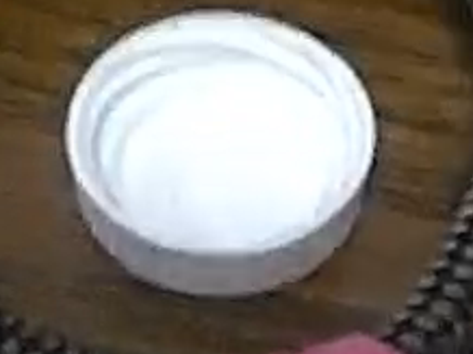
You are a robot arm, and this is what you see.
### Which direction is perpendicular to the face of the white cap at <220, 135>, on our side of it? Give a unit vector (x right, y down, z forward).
x=-0.02, y=-0.59, z=-0.80

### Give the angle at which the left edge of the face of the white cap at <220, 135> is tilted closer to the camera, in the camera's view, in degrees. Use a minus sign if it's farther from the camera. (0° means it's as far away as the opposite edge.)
-2

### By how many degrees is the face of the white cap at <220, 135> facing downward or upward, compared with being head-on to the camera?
up by 38 degrees

